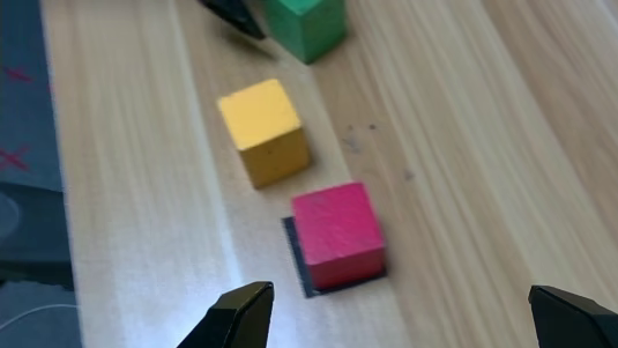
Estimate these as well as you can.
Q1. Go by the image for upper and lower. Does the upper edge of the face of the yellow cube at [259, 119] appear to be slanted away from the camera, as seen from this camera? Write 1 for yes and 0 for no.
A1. 1

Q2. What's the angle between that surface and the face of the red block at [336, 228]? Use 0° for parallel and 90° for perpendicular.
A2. 1 degree

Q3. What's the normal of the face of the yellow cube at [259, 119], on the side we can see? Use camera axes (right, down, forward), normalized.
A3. x=-0.09, y=-0.55, z=-0.83

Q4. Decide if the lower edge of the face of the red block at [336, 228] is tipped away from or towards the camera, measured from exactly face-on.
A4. Towards

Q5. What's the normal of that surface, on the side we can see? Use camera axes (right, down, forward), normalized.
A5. x=-0.09, y=-0.53, z=-0.84

